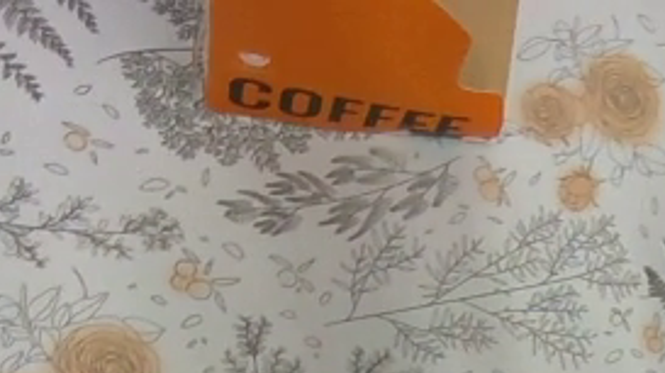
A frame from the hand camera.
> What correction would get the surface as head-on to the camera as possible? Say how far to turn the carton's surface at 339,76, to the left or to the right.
turn it to the right by 5 deg
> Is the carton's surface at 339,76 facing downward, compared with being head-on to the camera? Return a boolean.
true
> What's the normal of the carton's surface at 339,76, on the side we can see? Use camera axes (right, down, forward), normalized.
[-0.03, 0.92, -0.39]
